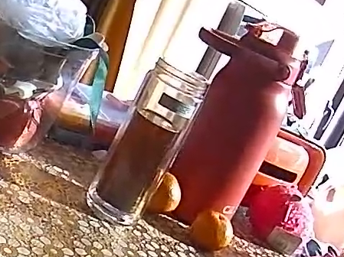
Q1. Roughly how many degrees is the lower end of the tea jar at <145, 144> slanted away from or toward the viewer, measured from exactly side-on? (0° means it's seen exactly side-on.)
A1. 18 deg away from the viewer.

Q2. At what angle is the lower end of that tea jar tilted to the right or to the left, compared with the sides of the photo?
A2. 27 deg to the left.

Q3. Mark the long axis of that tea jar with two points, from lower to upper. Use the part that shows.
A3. <105, 222> and <184, 66>

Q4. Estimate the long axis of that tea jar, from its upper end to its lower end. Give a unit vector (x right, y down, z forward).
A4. (-0.45, 0.85, 0.26)

